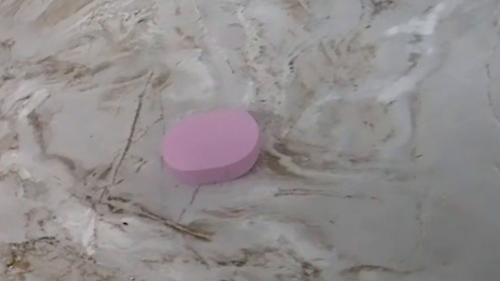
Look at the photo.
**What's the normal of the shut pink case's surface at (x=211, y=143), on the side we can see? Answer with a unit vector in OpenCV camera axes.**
(-0.10, -0.53, -0.84)

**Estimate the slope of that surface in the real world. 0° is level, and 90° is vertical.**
1°

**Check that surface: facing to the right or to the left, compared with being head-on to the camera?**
left

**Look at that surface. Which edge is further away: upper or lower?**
upper

